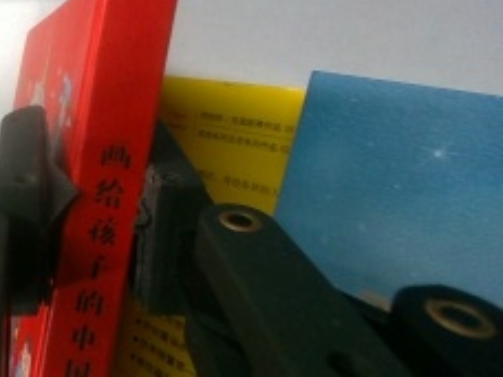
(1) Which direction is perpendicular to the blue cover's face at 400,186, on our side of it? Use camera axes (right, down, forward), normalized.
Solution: (-0.41, 0.01, -0.91)
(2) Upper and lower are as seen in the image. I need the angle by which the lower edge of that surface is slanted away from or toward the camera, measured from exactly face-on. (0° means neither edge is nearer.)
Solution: 0 degrees
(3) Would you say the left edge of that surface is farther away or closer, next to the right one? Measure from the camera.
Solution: Farther away
